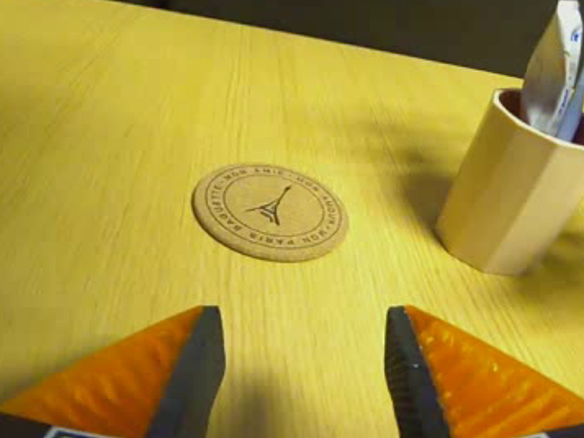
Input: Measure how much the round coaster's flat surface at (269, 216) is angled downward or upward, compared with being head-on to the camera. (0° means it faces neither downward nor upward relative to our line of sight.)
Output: upward by 47 deg
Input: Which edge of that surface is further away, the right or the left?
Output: the right edge
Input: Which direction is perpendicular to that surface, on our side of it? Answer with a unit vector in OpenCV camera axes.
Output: (0.24, -0.71, -0.66)
